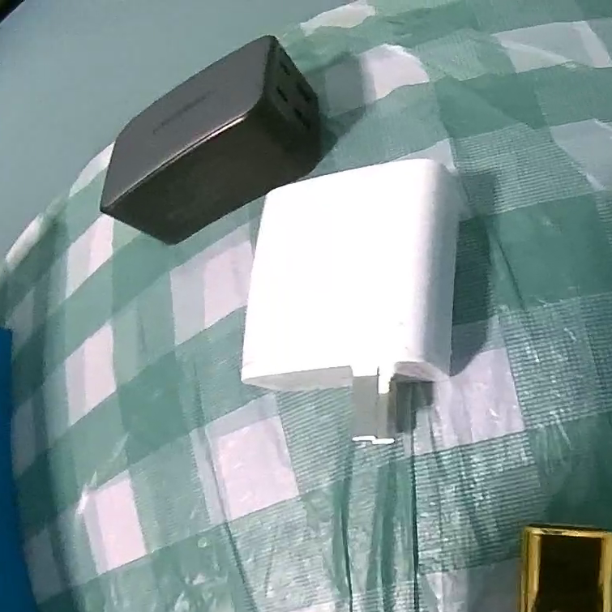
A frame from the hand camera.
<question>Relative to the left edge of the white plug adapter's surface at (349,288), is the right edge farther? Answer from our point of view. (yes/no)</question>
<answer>no</answer>
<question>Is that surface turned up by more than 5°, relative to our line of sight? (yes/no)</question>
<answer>yes</answer>
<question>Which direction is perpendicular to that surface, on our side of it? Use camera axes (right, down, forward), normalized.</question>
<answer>x=-0.49, y=-0.25, z=-0.84</answer>
